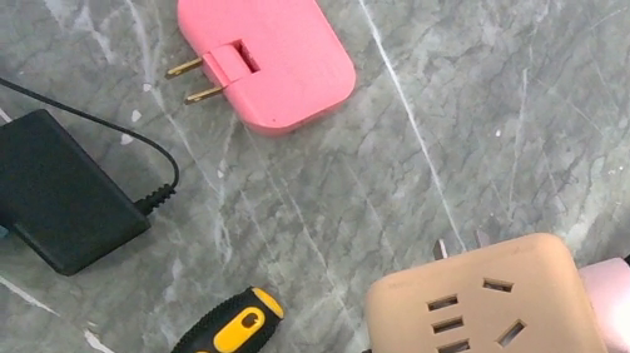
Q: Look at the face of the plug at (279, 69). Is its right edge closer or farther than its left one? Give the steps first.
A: Normal (right, down, forward): x=0.19, y=-0.19, z=-0.96
Result: farther
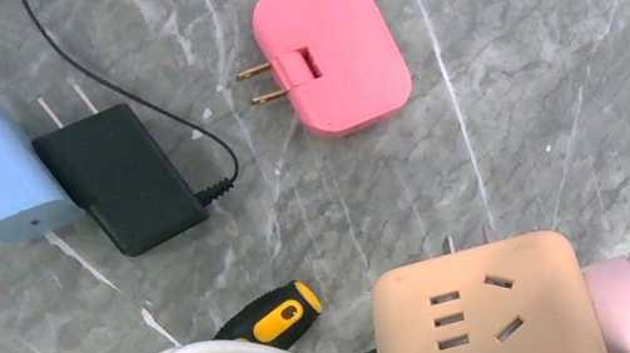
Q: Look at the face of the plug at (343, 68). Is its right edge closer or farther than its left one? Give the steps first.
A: Normal (right, down, forward): x=0.08, y=-0.18, z=-0.98
Result: farther
